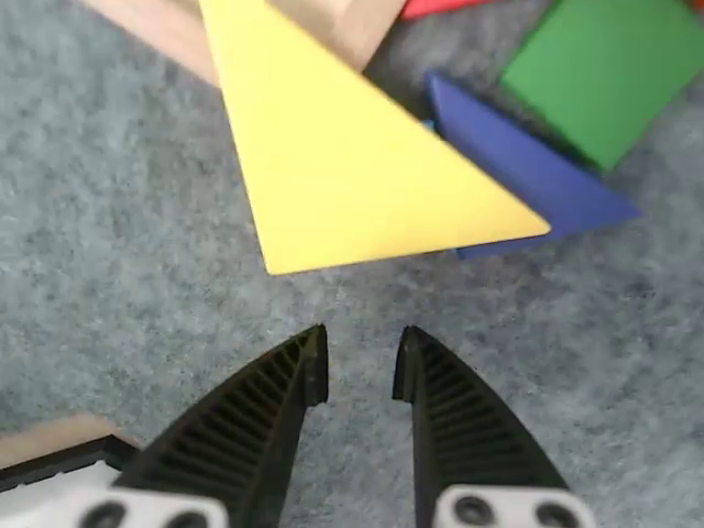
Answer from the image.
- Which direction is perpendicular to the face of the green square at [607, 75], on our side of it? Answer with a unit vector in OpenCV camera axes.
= x=0.01, y=0.41, z=-0.91
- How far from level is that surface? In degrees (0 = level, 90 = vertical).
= 1 degree
